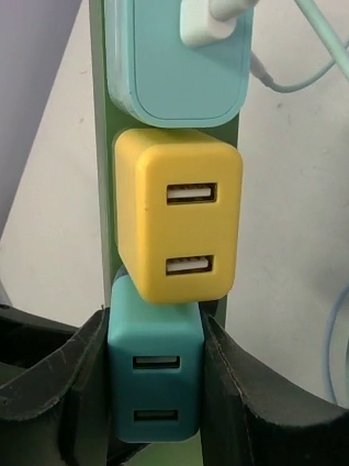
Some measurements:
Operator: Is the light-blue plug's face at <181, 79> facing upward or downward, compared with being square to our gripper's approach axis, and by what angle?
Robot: 31 degrees up.
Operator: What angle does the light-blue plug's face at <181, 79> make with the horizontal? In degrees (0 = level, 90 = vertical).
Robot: 56 degrees.
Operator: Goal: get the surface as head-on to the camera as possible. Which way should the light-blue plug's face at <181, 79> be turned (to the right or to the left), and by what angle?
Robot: Turn it 8 degrees left.
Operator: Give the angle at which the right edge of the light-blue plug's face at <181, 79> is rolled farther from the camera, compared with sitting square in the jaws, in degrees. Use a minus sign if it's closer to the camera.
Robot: 5
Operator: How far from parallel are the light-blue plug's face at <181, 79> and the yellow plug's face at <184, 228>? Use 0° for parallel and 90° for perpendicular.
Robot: 2 degrees.
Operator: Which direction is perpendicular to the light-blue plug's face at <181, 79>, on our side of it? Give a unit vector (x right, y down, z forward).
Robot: (0.13, 0.25, -0.96)
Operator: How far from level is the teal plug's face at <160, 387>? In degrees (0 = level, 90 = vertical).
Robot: 50 degrees.
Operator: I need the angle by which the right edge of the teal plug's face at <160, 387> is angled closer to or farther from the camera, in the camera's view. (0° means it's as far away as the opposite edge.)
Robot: 1 degree farther.
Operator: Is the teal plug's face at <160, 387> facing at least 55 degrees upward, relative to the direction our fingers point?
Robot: No.
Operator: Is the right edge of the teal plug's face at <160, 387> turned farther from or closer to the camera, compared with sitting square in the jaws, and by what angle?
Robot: 0 degrees.
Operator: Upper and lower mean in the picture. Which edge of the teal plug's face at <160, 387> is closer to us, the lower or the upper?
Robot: Upper.
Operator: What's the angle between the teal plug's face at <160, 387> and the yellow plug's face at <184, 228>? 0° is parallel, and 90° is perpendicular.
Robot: 5 degrees.
